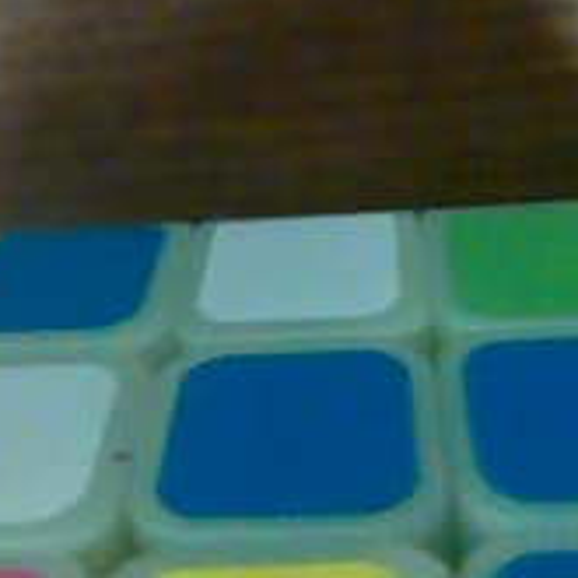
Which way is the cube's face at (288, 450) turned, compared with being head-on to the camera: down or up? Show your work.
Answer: Normal (right, down, forward): x=-0.04, y=-0.81, z=-0.59
Result: up
